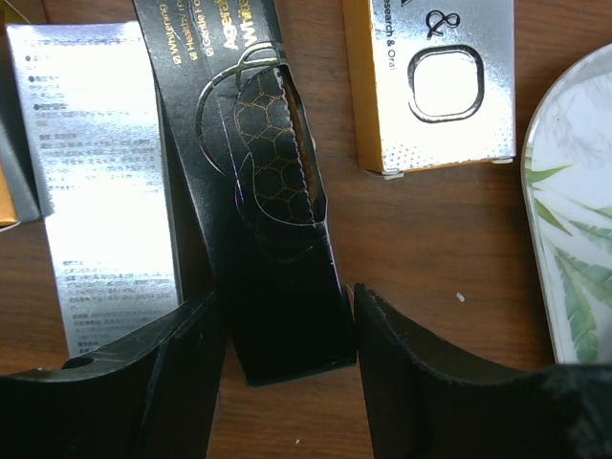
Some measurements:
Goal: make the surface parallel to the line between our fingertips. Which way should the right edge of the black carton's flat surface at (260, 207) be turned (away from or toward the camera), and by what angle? Turn it 2° away from the camera
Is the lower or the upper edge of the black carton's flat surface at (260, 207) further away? Lower
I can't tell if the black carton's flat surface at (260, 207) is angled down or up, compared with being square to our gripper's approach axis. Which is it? Up
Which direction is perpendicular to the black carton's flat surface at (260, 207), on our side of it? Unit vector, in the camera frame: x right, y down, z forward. [-0.04, 0.20, -0.98]
